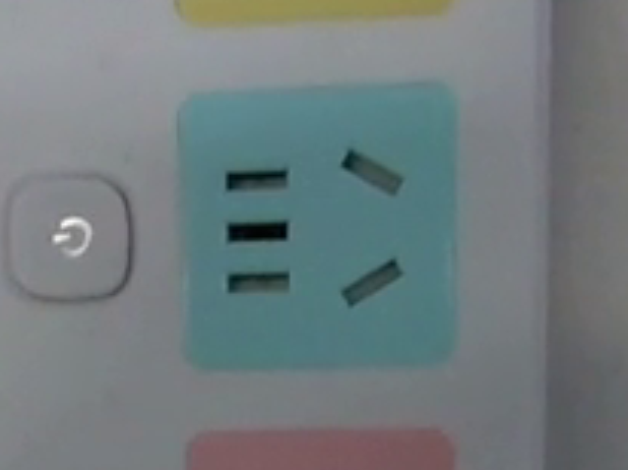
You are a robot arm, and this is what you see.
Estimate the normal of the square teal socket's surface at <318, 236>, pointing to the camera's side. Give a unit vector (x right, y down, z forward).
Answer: x=0.01, y=-0.09, z=-1.00
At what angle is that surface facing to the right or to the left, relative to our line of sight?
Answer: to the right by 1°
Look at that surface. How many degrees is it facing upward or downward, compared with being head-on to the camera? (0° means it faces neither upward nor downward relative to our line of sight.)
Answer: upward by 5°
